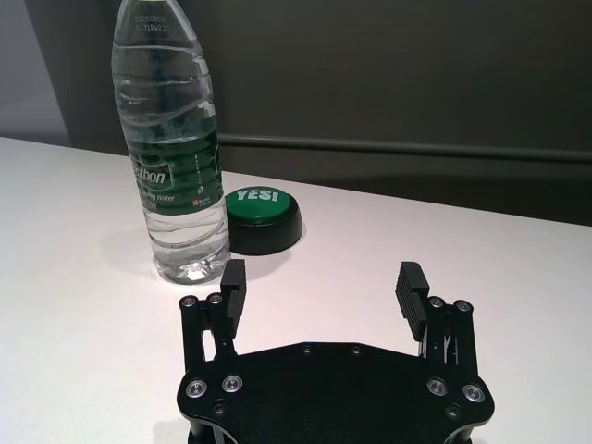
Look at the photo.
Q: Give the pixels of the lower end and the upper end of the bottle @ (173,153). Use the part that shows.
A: (194,283) and (150,0)
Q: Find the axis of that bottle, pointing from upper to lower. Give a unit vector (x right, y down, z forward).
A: [-0.05, 0.82, 0.58]
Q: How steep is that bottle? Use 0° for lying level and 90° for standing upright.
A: 85°.
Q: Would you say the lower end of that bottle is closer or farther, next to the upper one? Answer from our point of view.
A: Farther.
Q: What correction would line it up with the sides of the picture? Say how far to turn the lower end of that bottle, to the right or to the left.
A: Turn it left by 9°.
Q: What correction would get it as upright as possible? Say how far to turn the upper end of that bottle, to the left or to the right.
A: Turn it left by 1°.
